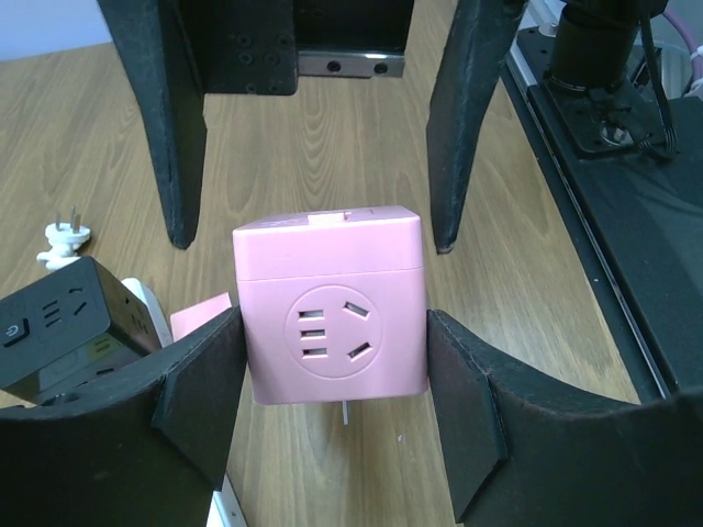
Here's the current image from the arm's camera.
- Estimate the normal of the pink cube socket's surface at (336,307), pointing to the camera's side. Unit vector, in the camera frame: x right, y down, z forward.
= (-0.01, 0.18, -0.98)
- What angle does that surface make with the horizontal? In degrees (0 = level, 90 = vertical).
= 46°
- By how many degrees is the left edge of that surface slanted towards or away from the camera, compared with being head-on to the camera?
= 3° away
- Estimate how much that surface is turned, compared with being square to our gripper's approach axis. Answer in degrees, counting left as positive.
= 0
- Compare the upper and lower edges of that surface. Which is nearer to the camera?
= upper
